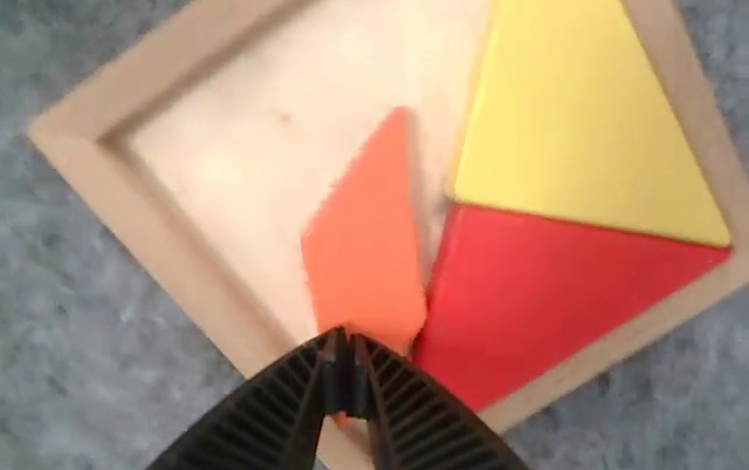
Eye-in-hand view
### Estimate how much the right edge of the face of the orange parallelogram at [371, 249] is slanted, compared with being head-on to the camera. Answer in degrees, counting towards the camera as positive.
-3

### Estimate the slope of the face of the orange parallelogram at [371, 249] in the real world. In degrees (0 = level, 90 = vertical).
3 degrees

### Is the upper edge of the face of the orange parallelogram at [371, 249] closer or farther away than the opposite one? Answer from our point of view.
closer

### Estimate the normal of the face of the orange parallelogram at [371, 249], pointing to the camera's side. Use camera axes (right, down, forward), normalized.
(0.05, 0.26, -0.97)

